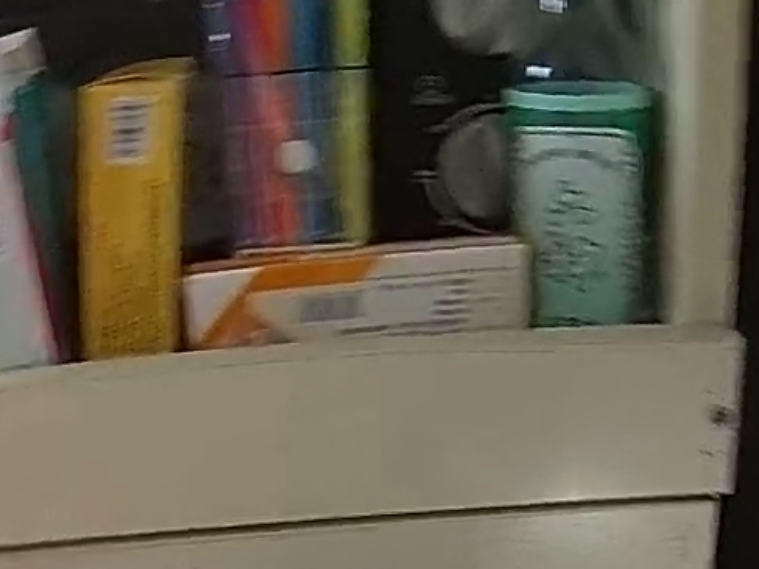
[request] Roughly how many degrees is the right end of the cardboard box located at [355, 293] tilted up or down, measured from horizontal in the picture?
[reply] Up by 4°.
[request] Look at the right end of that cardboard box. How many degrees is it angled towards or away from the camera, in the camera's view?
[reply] Away by 5°.
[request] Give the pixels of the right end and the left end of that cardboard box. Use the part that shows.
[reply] [529, 283] and [181, 309]
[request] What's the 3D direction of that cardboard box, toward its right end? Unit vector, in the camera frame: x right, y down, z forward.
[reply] (0.99, -0.06, 0.11)
